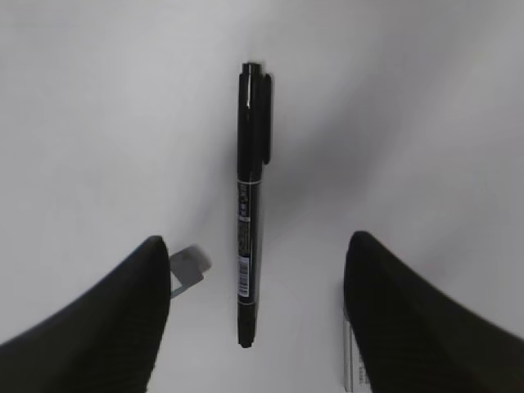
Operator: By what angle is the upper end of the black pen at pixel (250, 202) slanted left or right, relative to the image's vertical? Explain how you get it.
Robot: Ends: upper (255, 63); lower (245, 347)
Result: Right by 2°.
